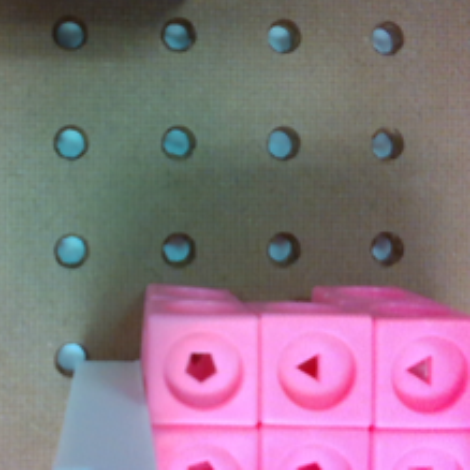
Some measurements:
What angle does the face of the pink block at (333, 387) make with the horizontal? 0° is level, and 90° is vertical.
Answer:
4°
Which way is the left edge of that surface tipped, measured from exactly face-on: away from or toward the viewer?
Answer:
Toward
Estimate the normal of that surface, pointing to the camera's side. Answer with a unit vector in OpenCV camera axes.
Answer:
x=0.18, y=0.03, z=-0.98
